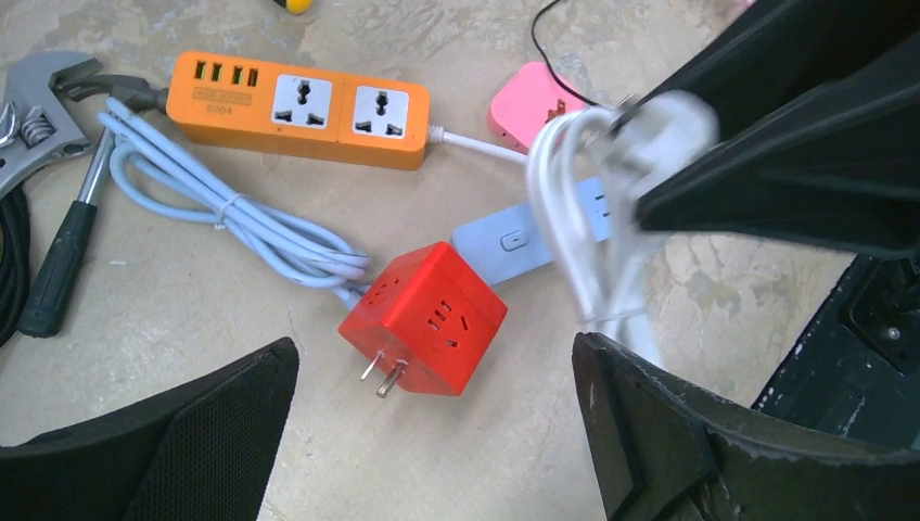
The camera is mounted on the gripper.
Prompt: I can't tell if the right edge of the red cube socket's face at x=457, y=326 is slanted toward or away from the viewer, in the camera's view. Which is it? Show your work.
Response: Normal (right, down, forward): [0.56, -0.16, -0.81]
Result: away from the viewer

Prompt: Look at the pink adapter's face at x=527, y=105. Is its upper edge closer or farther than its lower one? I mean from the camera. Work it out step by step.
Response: Normal (right, down, forward): [0.11, -0.18, -0.98]
Result: farther

